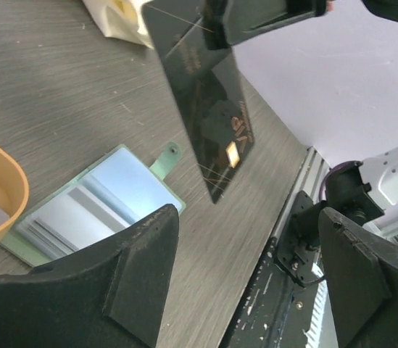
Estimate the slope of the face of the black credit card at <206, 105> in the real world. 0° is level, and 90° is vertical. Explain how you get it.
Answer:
Normal (right, down, forward): [0.67, 0.10, -0.74]
Up: [0.59, -0.51, -0.63]
Result: 36 deg
